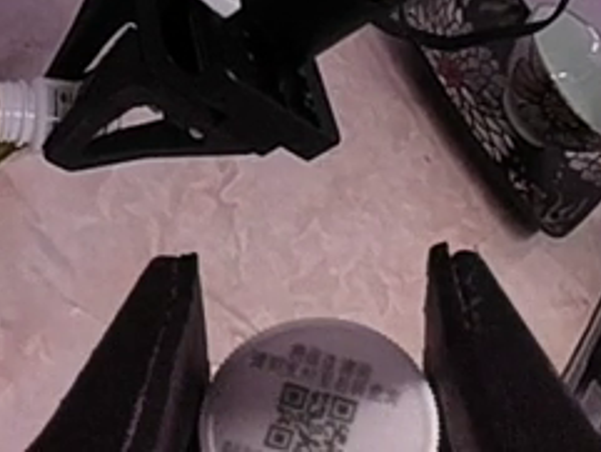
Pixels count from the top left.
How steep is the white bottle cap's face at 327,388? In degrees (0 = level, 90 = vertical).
39 degrees

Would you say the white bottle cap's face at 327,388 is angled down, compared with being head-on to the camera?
no

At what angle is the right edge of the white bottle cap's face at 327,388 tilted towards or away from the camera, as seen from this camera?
away from the camera by 3 degrees

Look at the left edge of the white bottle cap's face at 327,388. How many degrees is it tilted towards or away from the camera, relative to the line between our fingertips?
towards the camera by 2 degrees

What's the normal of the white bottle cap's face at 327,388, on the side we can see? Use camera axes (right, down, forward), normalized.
x=0.02, y=-0.32, z=-0.95

